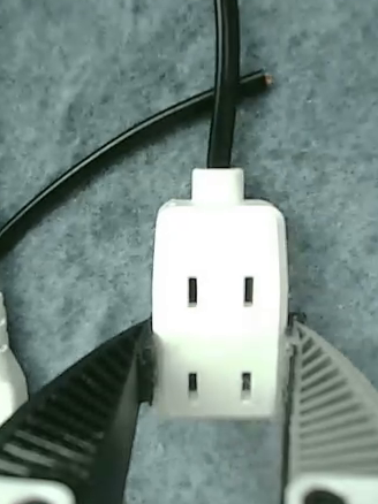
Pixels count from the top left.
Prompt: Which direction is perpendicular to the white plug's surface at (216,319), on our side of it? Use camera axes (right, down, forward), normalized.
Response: x=-0.09, y=0.21, z=-0.97

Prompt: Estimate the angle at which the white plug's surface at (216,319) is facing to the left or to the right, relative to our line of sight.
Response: 2 degrees to the left

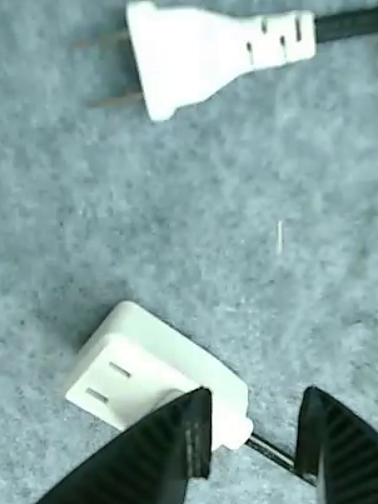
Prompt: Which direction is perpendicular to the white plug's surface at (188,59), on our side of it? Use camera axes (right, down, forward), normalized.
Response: x=0.11, y=0.57, z=-0.81

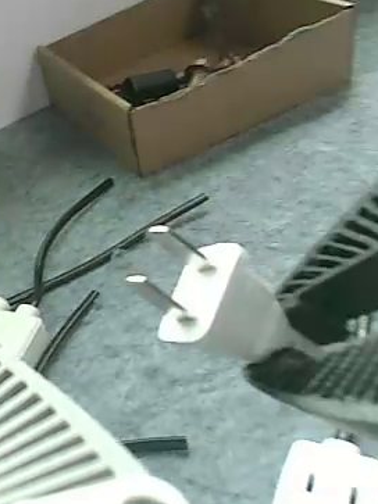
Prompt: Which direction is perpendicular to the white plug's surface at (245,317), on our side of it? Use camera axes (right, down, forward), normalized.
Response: x=0.79, y=0.03, z=-0.61

